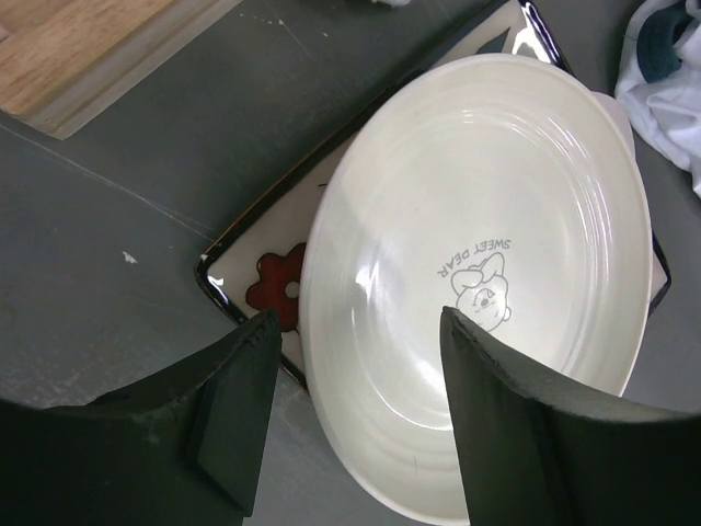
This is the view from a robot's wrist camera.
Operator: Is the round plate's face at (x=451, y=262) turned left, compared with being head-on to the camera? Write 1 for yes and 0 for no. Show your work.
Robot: Normal (right, down, forward): (0.39, 0.15, -0.91)
Result: 0
